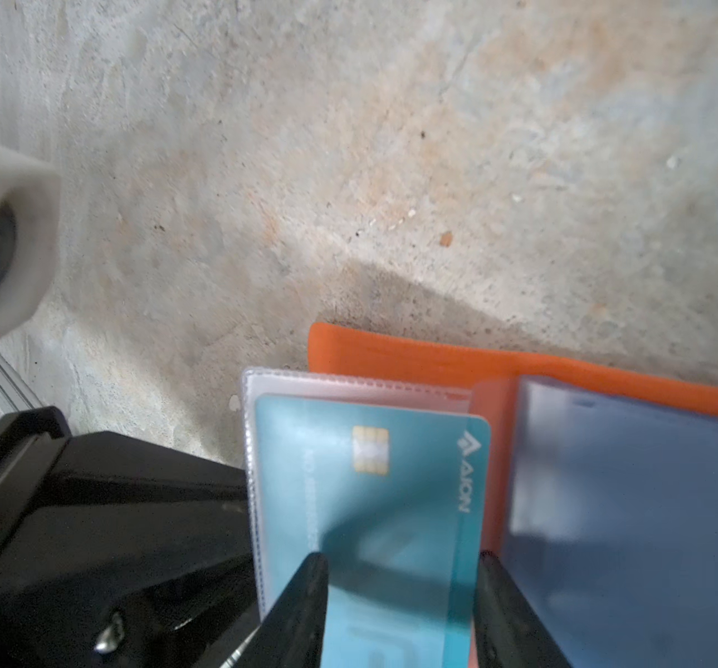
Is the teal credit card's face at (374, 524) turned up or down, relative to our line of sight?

Down.

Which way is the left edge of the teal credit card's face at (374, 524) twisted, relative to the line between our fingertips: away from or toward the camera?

Away.

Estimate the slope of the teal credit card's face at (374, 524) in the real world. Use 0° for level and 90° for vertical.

23 degrees.

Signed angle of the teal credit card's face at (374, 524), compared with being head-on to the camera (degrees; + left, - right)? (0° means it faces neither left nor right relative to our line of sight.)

16

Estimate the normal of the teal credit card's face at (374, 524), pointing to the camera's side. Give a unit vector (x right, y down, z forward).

x=-0.27, y=0.21, z=-0.94

